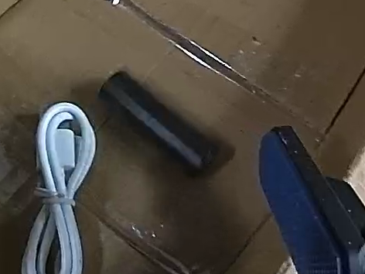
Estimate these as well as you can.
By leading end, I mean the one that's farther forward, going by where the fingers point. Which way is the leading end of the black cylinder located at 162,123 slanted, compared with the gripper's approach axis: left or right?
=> Left.
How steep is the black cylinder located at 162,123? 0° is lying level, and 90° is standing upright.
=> 4°.
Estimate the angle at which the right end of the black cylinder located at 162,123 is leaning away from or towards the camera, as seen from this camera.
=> 10° towards the camera.
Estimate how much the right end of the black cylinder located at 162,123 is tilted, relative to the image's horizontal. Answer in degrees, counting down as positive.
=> 38
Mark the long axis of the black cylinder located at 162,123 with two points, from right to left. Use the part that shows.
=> 217,167 and 107,79
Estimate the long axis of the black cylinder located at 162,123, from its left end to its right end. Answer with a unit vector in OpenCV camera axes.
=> (0.78, 0.62, -0.12)
